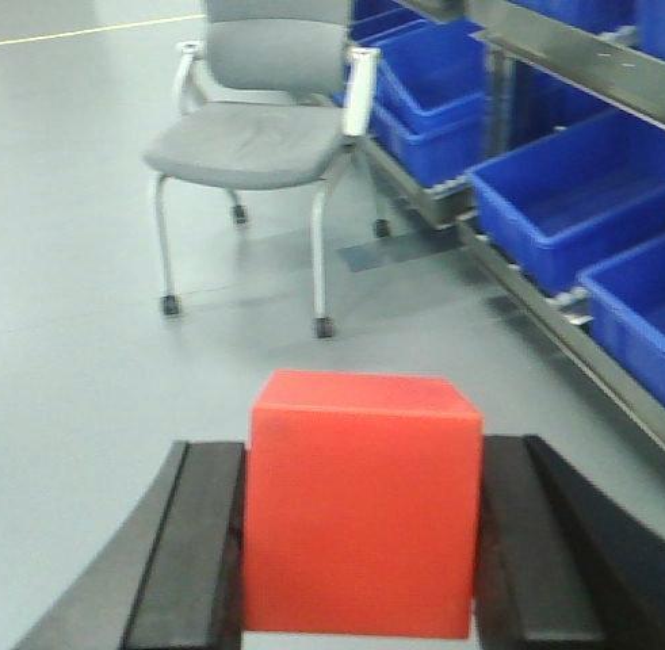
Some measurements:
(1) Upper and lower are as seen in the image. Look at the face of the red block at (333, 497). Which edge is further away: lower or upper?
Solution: The lower edge.
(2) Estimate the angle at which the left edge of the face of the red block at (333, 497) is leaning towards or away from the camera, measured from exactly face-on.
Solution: Towards the camera by 1 degree.
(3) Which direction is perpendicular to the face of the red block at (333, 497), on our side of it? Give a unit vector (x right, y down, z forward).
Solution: [0.01, 0.20, -0.98]
